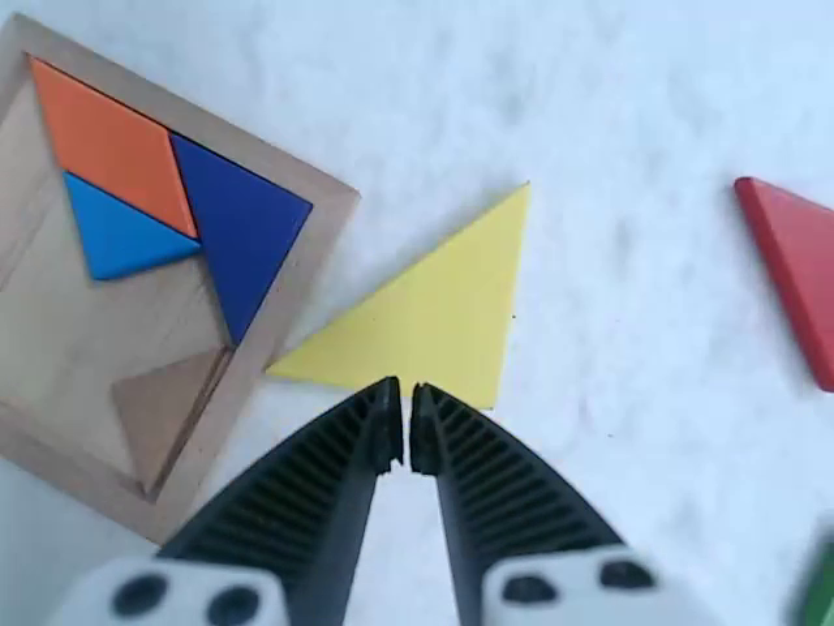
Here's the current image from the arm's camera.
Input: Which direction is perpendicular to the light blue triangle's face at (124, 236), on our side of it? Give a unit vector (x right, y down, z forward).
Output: x=-0.06, y=0.06, z=-1.00
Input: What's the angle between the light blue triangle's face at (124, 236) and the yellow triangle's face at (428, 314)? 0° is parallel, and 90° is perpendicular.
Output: 3°.
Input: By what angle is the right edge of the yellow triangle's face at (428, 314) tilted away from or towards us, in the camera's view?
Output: Towards us by 2°.
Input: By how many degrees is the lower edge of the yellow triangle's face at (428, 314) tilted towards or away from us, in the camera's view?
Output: 0°.
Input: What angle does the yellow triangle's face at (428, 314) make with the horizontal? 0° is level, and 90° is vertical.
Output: 1°.
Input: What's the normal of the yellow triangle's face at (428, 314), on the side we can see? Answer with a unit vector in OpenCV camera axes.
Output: x=-0.06, y=0.00, z=-1.00
